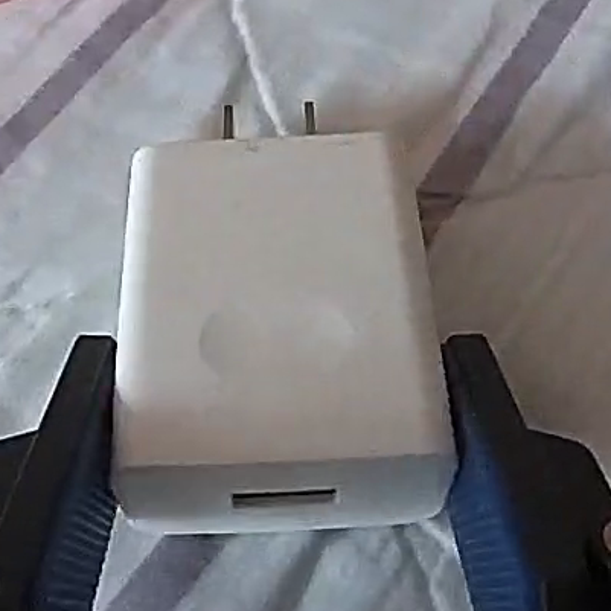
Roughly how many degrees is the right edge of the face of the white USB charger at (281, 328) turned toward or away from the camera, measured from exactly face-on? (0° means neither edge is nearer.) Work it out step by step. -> Normal (right, down, forward): x=-0.03, y=-0.50, z=-0.86
Result: 3 degrees toward
